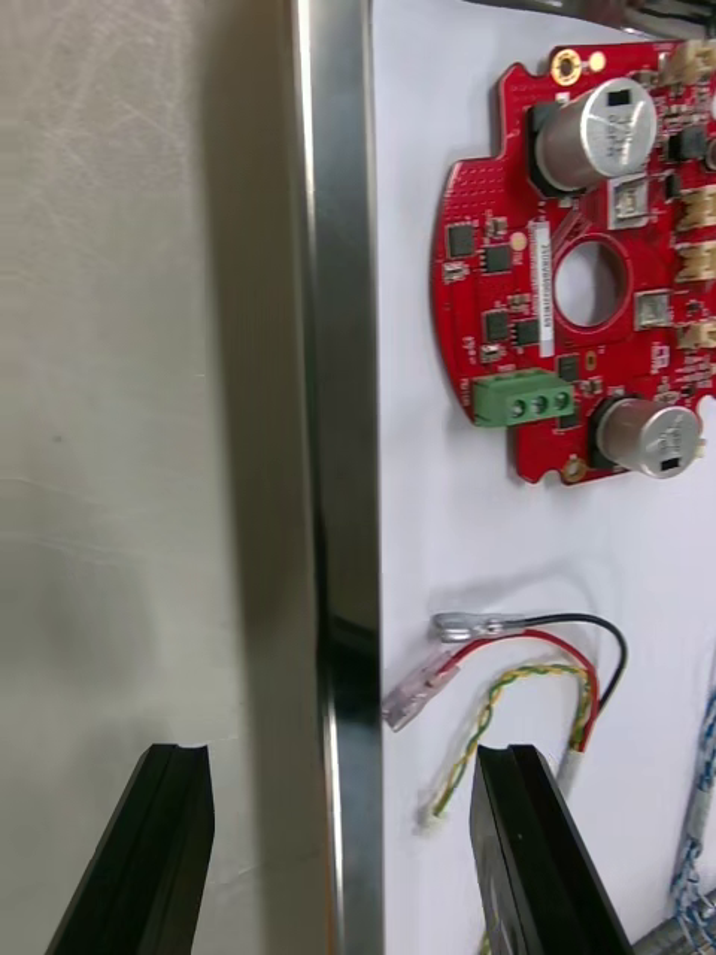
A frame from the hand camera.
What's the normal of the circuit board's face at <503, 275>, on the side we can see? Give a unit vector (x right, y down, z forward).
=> [0.25, 0.26, -0.93]
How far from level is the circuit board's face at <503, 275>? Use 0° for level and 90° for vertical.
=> 11°
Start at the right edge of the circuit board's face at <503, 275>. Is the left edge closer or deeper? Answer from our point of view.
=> closer
